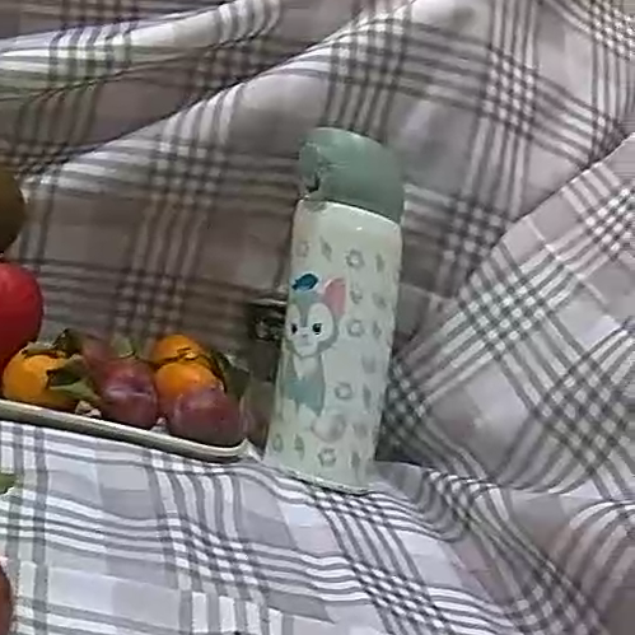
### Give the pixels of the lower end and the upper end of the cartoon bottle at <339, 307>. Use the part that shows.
<314, 483> and <348, 129>

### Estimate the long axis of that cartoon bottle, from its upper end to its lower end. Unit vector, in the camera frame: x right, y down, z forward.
x=-0.17, y=0.98, z=-0.03

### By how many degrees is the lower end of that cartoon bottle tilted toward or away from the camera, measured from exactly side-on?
3° toward the camera

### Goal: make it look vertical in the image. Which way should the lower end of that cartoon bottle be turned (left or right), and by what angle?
turn it 5° right

